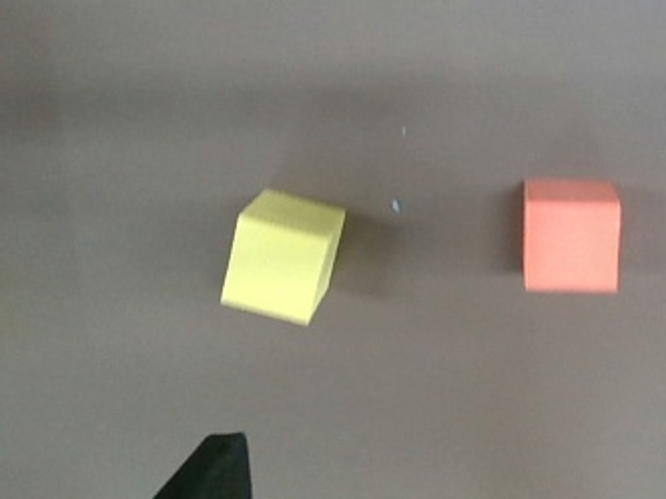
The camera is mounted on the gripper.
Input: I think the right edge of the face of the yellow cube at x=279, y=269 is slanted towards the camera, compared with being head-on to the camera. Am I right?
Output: Yep
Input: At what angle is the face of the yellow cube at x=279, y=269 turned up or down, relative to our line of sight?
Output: Down by 22 degrees
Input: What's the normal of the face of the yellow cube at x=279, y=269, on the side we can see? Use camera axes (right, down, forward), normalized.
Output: x=-0.22, y=0.34, z=-0.92
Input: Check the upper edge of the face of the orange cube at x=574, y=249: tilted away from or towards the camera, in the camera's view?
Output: Towards the camera
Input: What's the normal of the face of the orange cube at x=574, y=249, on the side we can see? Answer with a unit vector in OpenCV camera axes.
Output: x=-0.22, y=0.34, z=-0.91
